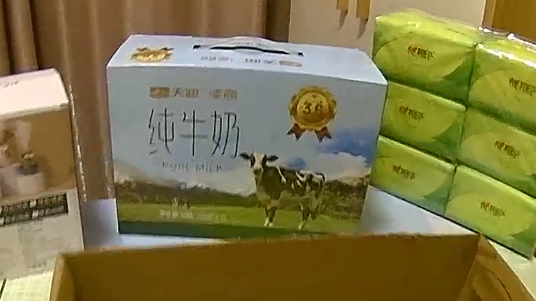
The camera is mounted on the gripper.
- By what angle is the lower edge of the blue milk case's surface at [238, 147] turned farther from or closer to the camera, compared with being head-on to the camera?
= Farther by 24°
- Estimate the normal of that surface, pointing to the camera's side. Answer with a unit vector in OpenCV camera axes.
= (0.04, 0.41, -0.91)
